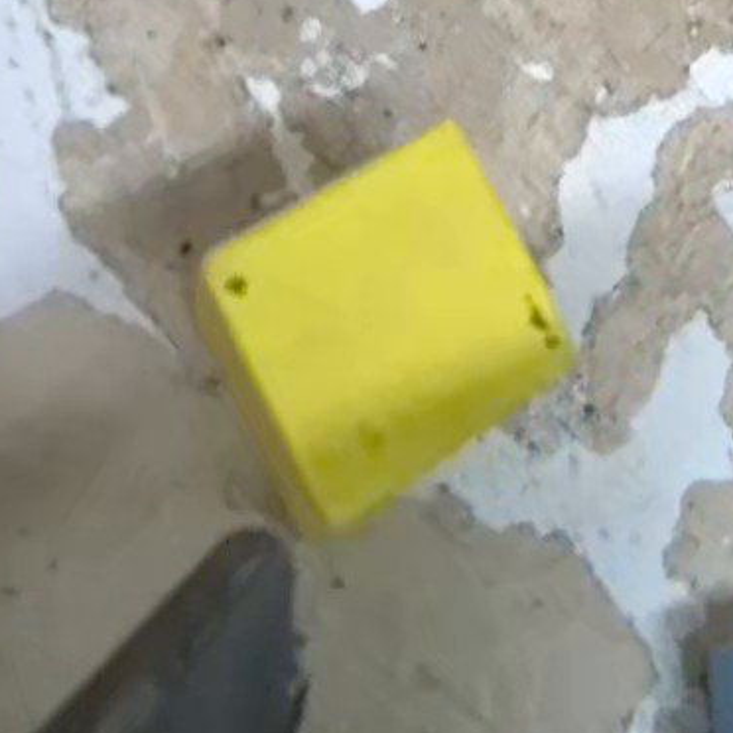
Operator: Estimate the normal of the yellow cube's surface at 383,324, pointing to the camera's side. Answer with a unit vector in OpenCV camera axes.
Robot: [0.10, -0.10, -0.99]
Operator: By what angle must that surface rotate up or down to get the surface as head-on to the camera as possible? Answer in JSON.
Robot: {"turn": "down", "degrees": 7}
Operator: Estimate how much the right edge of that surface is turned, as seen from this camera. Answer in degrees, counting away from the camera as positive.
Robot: 7
